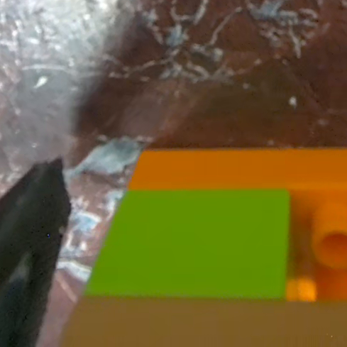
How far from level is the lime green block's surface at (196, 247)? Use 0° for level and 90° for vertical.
89 degrees
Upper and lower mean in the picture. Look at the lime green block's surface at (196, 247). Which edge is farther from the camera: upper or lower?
upper
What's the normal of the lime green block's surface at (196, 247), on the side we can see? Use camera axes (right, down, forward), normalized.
(-0.10, -0.74, -0.66)
